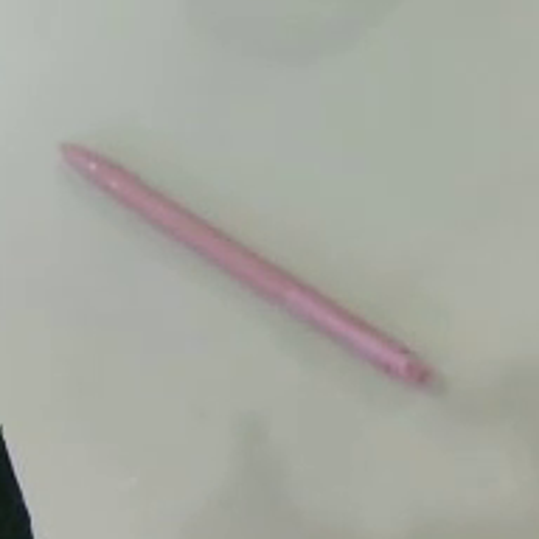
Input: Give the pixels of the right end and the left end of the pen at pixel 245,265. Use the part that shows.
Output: 431,380 and 62,148
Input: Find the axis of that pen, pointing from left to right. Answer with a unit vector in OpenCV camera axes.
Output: x=0.80, y=0.50, z=-0.35
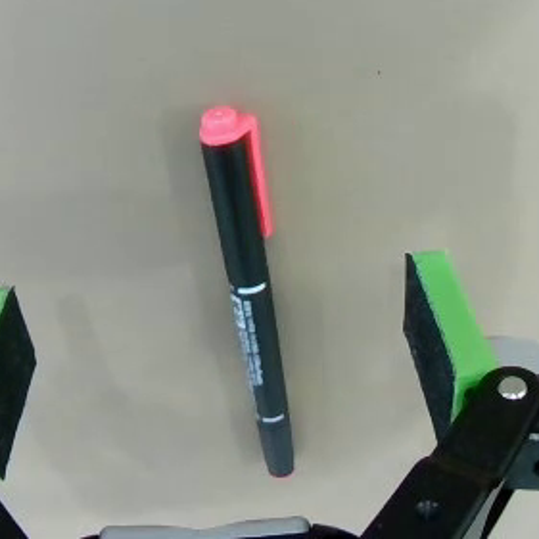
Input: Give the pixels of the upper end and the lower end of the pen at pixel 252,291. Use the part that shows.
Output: 225,106 and 279,476
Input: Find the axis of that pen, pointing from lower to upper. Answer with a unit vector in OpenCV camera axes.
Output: x=-0.10, y=-0.79, z=-0.61
